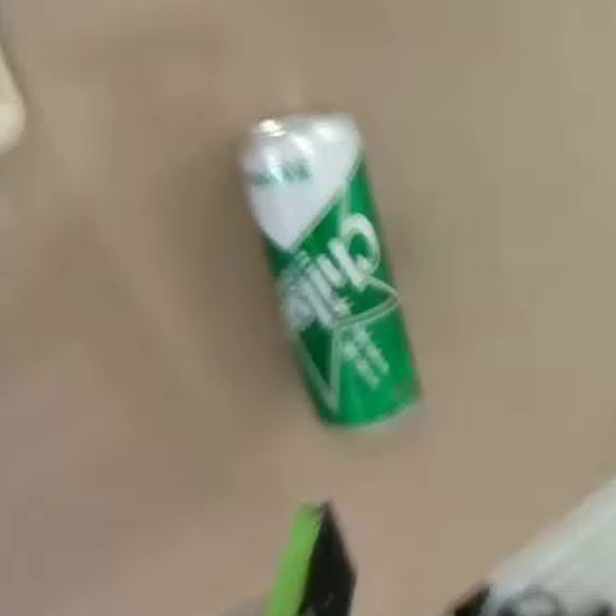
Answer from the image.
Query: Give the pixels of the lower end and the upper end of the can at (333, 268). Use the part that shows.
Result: (378, 423) and (294, 112)
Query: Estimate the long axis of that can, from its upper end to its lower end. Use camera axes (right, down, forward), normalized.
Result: (0.27, 0.91, 0.33)
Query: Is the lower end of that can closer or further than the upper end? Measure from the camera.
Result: Further
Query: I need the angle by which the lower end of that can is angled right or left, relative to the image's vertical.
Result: 15° right
